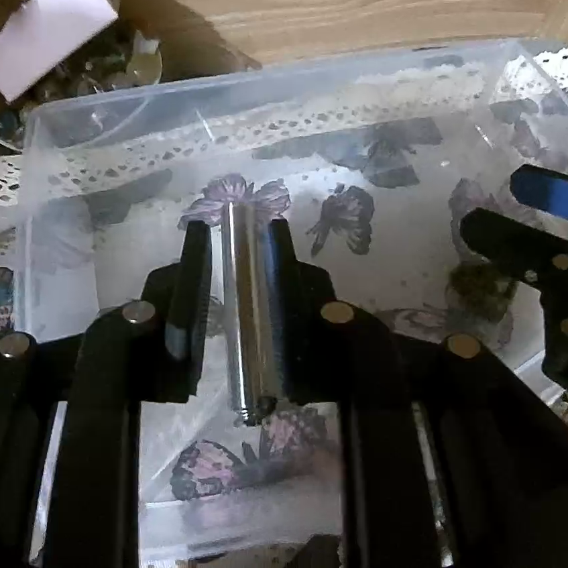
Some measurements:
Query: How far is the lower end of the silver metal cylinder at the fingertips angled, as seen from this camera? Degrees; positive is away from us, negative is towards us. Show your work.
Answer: Ends: lower x=255, y=424; upper x=240, y=202
Axis, upper to lower (right, down, forward): (0.12, 0.90, -0.41)
Result: -22
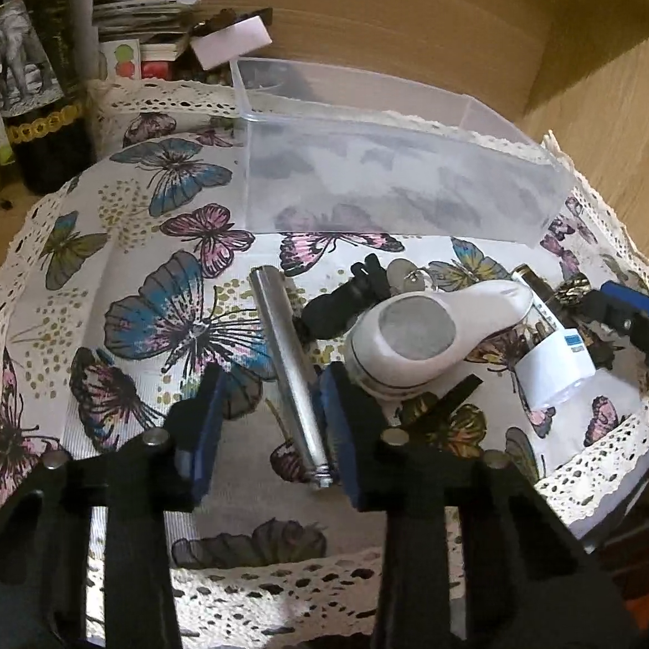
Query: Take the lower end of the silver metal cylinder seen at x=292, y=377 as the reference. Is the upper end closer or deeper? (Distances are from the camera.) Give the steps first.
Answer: Ends: upper x=263, y=265; lower x=321, y=488
Axis, lower to upper (right, down, forward): (-0.29, -0.82, 0.49)
Result: Deeper.
